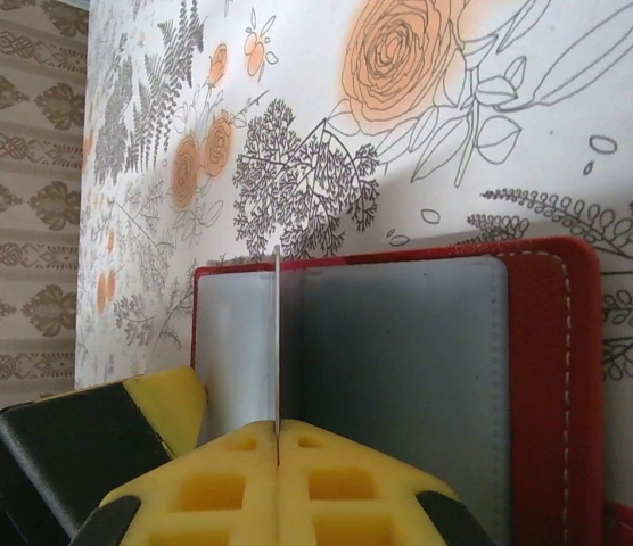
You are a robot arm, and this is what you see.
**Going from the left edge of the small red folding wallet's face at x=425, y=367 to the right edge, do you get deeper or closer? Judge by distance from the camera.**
Closer.

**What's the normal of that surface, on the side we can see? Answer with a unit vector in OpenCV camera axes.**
(-0.79, -0.07, -0.61)

